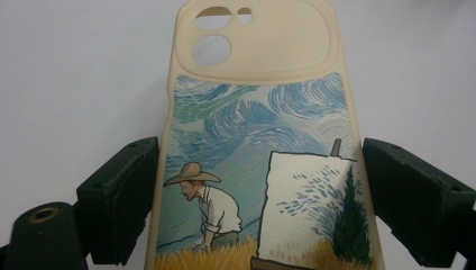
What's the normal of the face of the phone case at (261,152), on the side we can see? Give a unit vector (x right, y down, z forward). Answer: [-0.01, -0.38, -0.93]
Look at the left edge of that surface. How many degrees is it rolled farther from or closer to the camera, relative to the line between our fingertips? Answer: 1° farther
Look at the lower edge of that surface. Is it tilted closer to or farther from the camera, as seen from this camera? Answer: Closer
